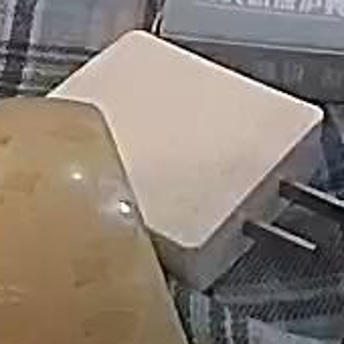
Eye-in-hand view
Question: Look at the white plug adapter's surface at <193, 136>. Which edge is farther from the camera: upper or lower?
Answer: upper

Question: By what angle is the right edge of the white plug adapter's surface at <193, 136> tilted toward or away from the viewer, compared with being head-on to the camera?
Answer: away by 1 degree

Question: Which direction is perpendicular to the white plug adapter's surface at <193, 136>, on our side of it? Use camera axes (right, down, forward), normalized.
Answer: [0.00, -0.58, -0.81]

